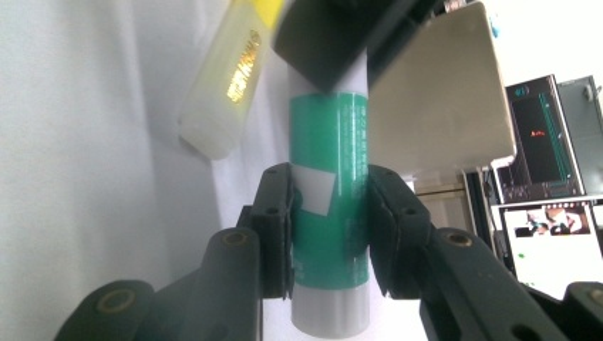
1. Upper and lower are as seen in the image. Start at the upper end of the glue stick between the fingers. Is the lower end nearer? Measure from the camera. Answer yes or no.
no
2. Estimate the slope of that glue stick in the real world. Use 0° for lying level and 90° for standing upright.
12°
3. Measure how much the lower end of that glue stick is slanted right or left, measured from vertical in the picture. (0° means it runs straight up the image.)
1° right
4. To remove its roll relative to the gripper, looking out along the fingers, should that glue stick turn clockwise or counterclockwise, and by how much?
turn it 2° clockwise
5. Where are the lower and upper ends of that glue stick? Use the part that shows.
x=332, y=337 and x=325, y=56
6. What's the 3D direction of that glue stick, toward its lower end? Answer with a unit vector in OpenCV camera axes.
x=0.03, y=0.99, z=0.11
